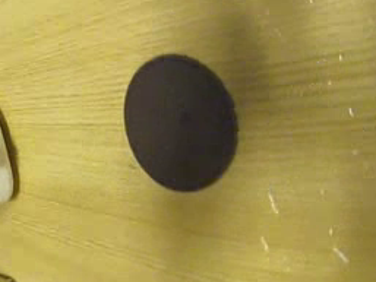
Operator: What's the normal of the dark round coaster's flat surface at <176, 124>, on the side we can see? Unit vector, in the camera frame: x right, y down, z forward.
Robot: (-0.54, 0.28, -0.79)
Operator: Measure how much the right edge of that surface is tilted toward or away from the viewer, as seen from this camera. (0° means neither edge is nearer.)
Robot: toward the viewer by 35°
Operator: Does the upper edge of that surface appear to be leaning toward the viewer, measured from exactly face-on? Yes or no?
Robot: yes
